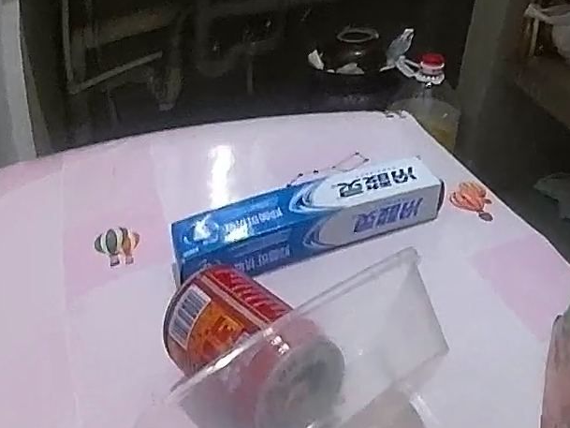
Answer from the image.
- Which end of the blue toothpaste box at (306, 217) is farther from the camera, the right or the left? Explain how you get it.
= Ends: left (174, 259); right (442, 184)
Axis, right to left (right, down, forward): (-0.95, 0.22, -0.22)
Result: right
